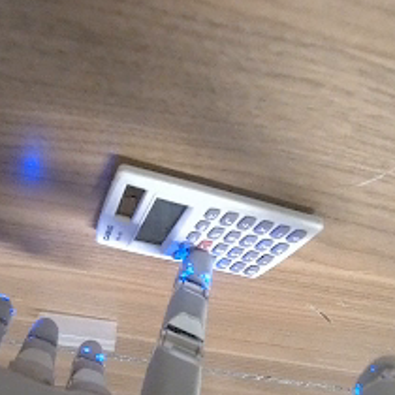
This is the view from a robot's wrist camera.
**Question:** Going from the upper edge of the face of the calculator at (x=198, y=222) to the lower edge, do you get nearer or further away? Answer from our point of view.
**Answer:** further away

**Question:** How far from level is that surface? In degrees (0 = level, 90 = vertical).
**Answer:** 7 degrees

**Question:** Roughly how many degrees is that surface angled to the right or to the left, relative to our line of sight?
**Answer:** left by 1 degree

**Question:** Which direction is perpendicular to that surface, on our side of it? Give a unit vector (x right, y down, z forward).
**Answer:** (-0.01, 0.76, -0.65)

